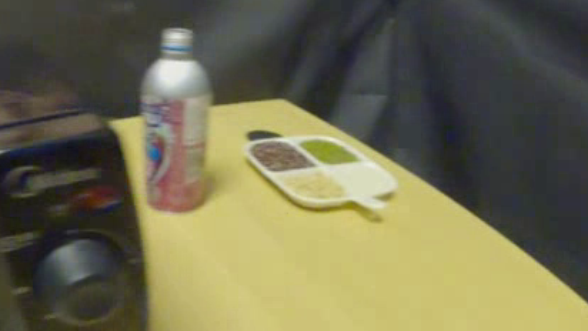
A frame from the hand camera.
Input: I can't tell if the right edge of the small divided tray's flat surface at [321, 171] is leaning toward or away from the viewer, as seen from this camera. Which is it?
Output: away from the viewer
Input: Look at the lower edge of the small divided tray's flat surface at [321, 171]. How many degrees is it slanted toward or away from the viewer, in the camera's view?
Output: 62 degrees toward the viewer
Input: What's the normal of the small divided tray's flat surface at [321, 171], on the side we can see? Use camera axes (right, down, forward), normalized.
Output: x=0.18, y=-0.87, z=-0.46
